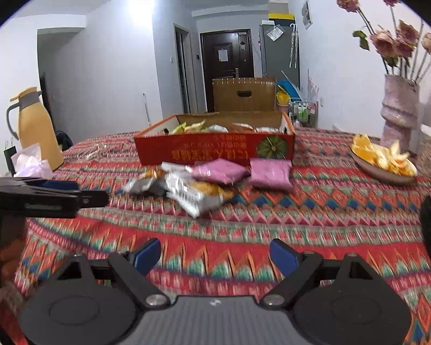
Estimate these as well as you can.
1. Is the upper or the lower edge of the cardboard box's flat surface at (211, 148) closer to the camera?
Upper
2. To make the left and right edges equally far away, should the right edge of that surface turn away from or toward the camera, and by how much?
Turn it away from the camera by 15°
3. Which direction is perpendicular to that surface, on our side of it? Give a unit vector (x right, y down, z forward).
(-0.22, 0.49, -0.84)
